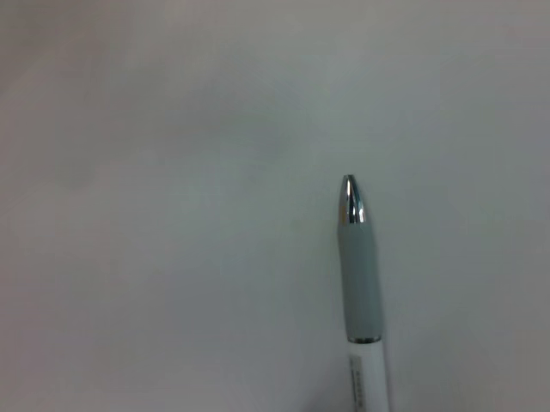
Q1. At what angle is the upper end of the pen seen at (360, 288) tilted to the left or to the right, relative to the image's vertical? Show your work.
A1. Ends: upper (350, 175); lower (372, 411)
Result: 5 deg to the left

